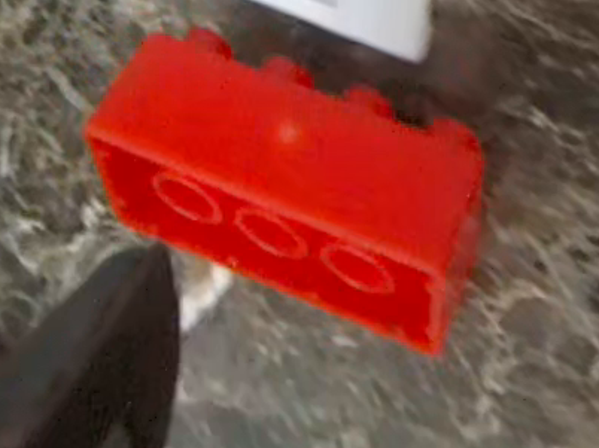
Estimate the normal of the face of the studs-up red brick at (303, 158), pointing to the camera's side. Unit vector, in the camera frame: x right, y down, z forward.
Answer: [-0.14, -0.38, -0.91]
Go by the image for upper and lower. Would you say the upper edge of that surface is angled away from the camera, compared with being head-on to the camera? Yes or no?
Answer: Yes.
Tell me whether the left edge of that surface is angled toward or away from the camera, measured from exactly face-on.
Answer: Away from the camera.
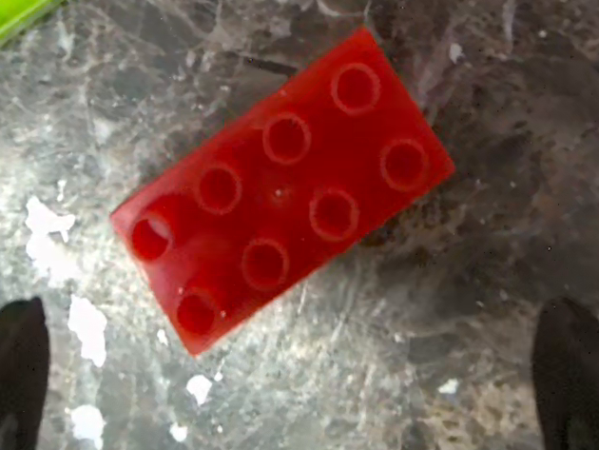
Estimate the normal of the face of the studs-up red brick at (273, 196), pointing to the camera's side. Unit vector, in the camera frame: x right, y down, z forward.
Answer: [-0.04, 0.32, -0.95]
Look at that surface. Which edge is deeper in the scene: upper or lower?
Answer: The lower edge.
